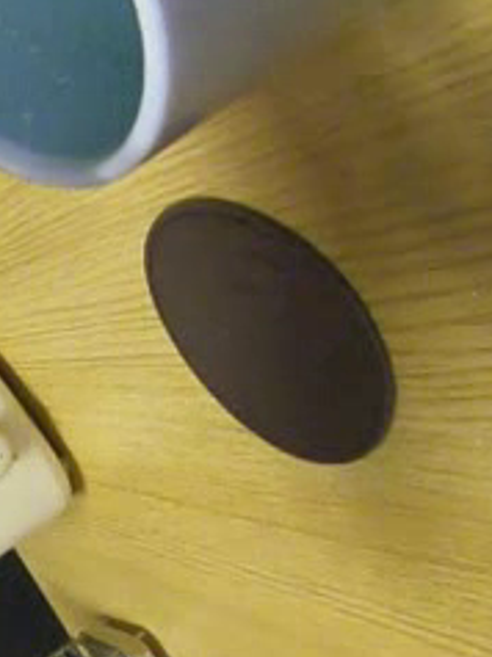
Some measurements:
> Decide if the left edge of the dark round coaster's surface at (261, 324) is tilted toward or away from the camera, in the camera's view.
Away from the camera
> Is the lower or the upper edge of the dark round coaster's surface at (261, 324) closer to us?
The upper edge
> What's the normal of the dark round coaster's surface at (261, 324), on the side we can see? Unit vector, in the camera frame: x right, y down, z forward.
[-0.63, 0.54, -0.55]
